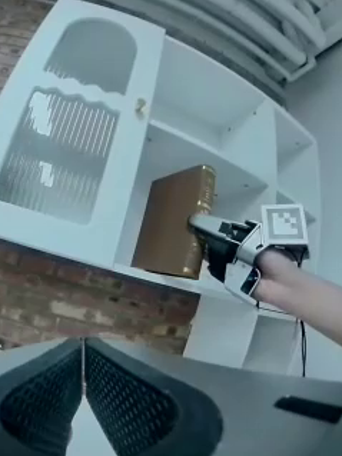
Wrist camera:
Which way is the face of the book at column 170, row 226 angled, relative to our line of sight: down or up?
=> Up.
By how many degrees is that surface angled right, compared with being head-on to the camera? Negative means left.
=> -42
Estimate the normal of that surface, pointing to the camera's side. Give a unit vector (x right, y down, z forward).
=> x=-0.63, y=-0.33, z=-0.71
